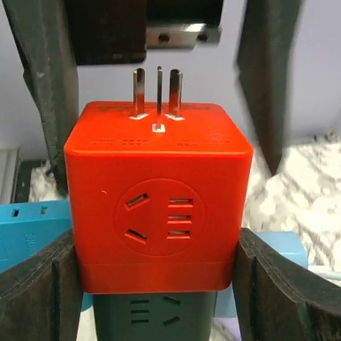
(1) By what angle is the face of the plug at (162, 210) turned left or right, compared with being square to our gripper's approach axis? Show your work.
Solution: Normal (right, down, forward): x=0.07, y=0.42, z=-0.90
Fingers: x=0.00, y=-0.73, z=0.69
Result: right by 5 degrees
